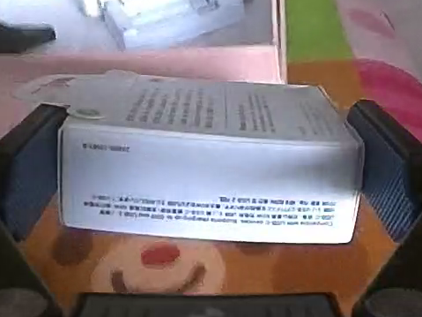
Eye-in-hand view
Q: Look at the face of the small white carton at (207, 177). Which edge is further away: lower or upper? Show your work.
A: Normal (right, down, forward): [-0.03, 0.36, -0.93]
Result: lower
